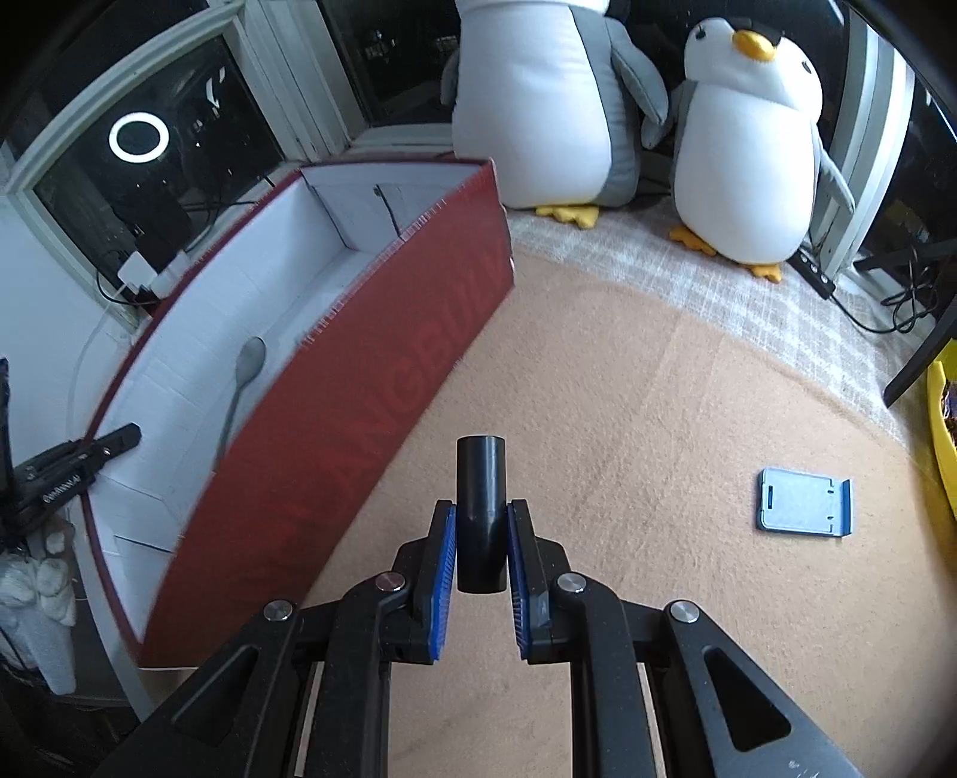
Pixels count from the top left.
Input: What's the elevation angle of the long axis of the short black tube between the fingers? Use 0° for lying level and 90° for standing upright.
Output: 8°
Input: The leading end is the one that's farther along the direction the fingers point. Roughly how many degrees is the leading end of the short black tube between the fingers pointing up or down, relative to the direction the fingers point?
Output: up by 57°
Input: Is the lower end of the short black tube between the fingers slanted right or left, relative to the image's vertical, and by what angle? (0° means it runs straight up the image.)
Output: right by 1°
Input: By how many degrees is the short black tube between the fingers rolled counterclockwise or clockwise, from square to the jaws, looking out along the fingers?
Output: counterclockwise by 1°
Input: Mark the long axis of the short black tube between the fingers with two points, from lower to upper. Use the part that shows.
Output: (483, 593) and (480, 435)
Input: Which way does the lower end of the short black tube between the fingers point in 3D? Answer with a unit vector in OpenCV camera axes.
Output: x=0.02, y=0.93, z=-0.38
